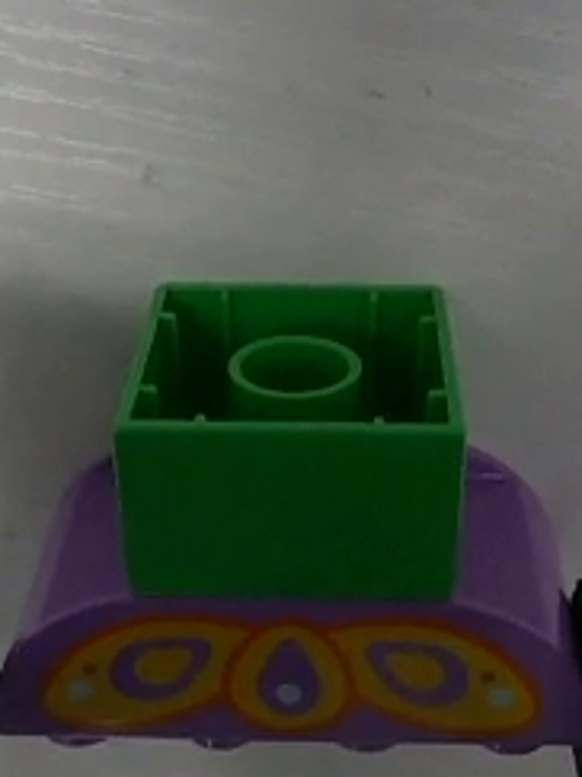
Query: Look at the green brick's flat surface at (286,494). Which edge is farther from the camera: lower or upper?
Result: the lower edge
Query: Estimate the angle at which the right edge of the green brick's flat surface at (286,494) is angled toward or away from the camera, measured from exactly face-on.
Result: toward the camera by 3 deg
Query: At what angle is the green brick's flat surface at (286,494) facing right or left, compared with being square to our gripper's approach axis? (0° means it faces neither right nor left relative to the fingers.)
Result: left by 2 deg
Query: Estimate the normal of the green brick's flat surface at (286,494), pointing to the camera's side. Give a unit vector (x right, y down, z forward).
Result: [-0.05, 0.43, -0.90]
